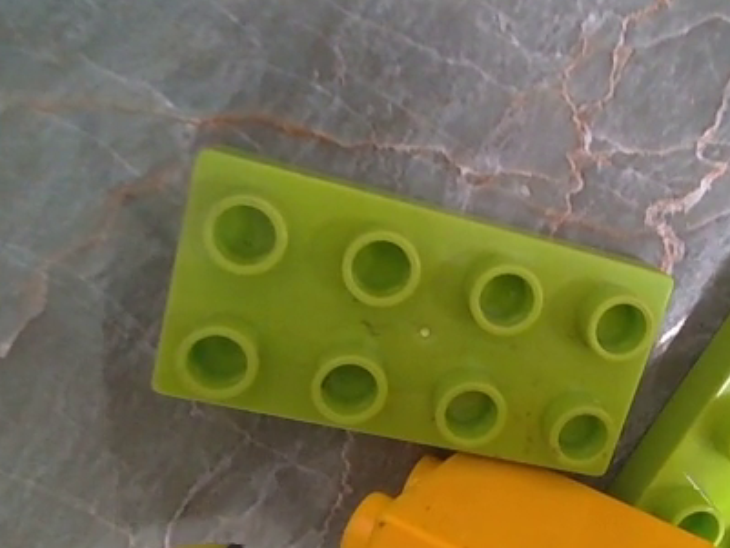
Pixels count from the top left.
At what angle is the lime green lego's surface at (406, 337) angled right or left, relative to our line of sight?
right by 3°

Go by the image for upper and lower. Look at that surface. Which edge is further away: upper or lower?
lower

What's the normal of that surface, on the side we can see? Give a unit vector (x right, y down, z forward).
x=0.00, y=0.18, z=-0.98

